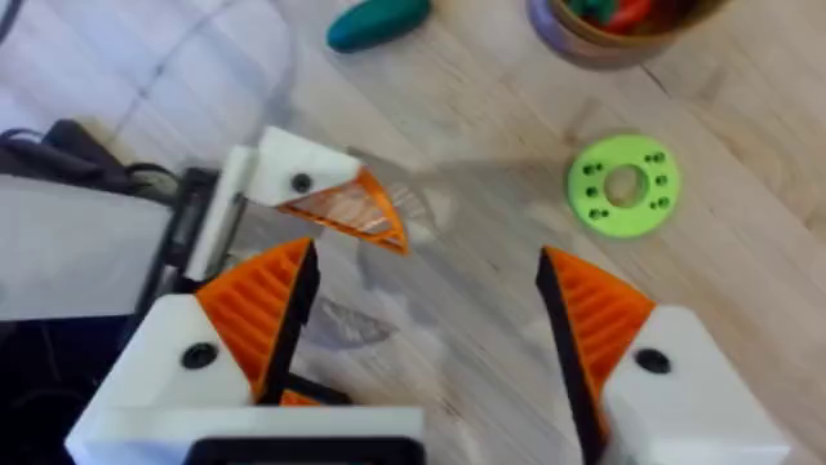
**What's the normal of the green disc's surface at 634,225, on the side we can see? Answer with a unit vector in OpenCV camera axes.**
x=-0.06, y=0.12, z=-0.99

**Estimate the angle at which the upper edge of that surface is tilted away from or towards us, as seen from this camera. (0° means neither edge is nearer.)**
6° towards us

